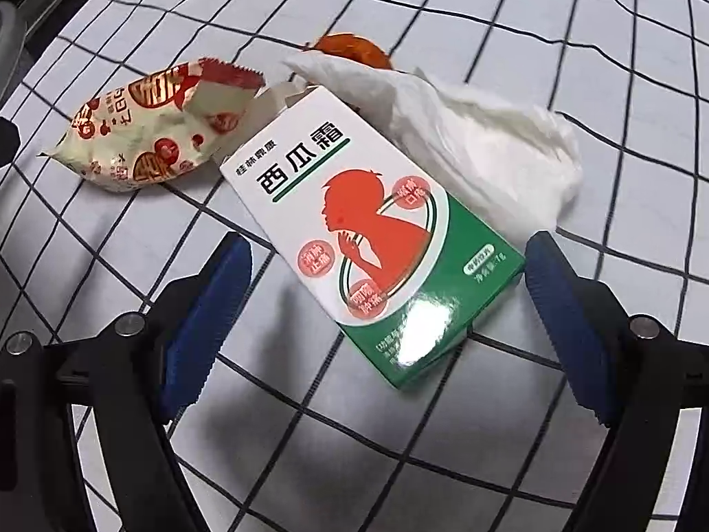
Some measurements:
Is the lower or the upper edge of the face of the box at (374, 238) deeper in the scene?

upper

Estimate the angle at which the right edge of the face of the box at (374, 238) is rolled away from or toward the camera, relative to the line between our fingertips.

11 degrees toward

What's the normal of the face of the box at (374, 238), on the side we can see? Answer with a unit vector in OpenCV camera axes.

[-0.26, -0.21, -0.94]

